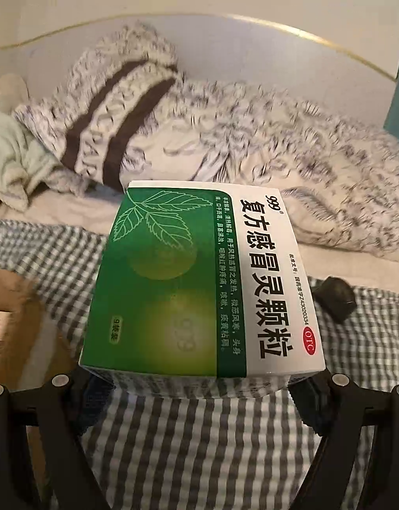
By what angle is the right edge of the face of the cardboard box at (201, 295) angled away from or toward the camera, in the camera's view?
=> Away by 7°.
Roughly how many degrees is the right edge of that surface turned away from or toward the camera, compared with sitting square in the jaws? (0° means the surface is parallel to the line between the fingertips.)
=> Away by 5°.
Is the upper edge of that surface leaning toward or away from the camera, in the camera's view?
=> Away.
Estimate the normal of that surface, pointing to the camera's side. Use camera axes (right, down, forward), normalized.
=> x=0.09, y=-0.61, z=-0.79
